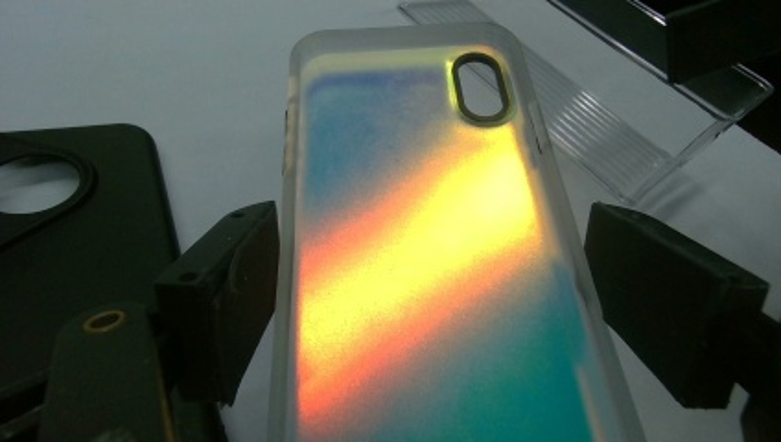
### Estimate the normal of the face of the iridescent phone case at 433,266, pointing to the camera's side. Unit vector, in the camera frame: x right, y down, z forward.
(-0.03, -0.40, -0.92)

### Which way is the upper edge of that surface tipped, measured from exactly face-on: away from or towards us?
away

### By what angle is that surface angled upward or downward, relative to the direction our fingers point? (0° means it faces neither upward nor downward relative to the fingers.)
up by 42 degrees

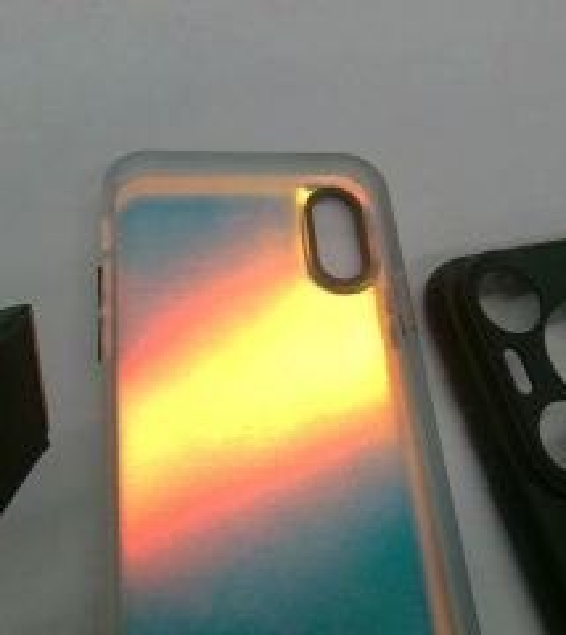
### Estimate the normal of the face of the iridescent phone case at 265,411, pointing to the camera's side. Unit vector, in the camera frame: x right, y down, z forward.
(0.18, -0.39, -0.90)

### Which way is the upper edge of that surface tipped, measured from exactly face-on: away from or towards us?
away

